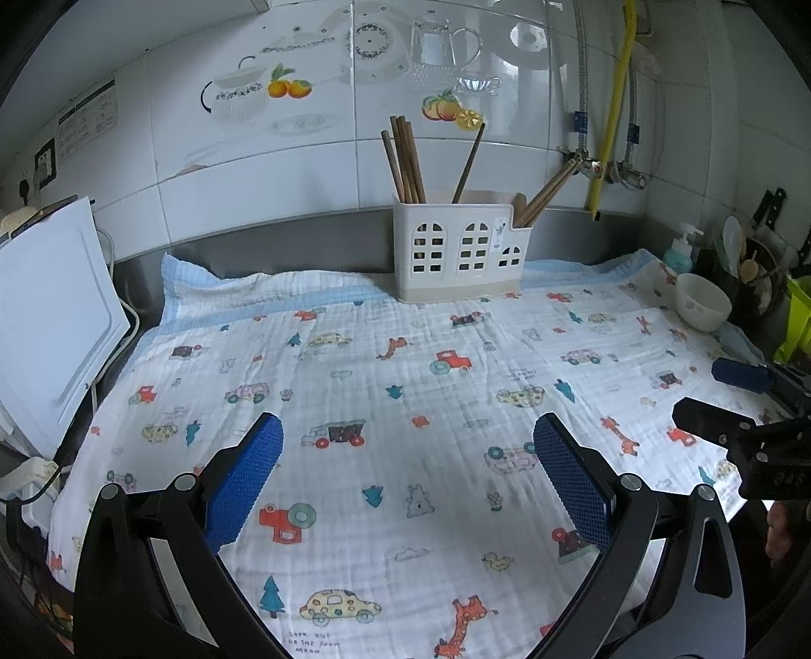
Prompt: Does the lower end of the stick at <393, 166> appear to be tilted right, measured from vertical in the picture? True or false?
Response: True.

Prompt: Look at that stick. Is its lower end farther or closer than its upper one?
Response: Farther.

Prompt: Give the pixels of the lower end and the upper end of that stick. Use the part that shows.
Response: <403, 202> and <384, 130>

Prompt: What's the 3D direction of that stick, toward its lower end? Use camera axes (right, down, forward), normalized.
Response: [0.19, 0.51, 0.84]

